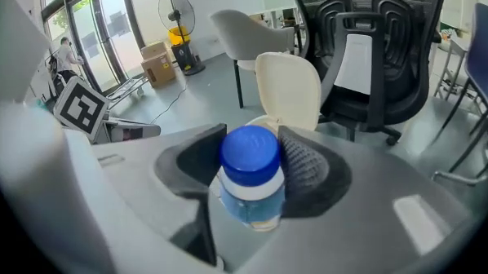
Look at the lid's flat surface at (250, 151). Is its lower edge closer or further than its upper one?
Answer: Closer
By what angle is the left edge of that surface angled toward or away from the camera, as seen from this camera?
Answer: Away by 7°
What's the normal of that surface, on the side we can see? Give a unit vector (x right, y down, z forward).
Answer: [-0.15, -0.34, -0.93]
